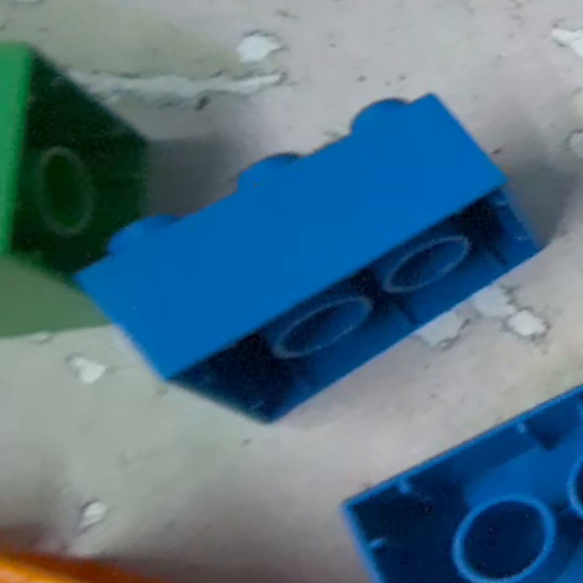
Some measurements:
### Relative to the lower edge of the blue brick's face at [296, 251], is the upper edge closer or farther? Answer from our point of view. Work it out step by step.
Normal (right, down, forward): (-0.30, -0.31, -0.90)
Result: farther

